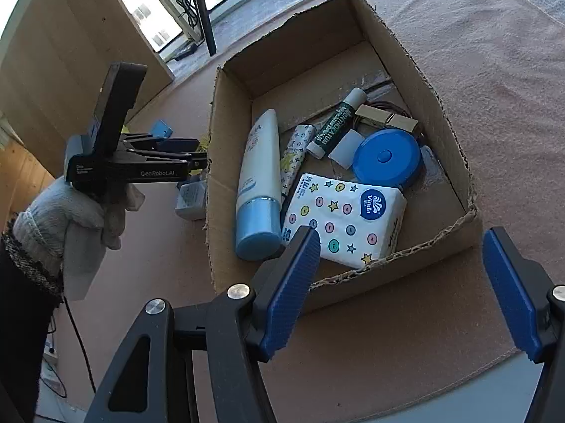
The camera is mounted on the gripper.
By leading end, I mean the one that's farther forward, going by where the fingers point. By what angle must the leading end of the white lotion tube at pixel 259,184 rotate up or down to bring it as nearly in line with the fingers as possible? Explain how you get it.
Ends: upper 266,108; lower 258,261
Axis, lower to upper (right, down, forward): x=-0.01, y=-0.84, z=0.54
Fingers: x=0.35, y=-0.44, z=0.83
Result: turn it down by 33 deg
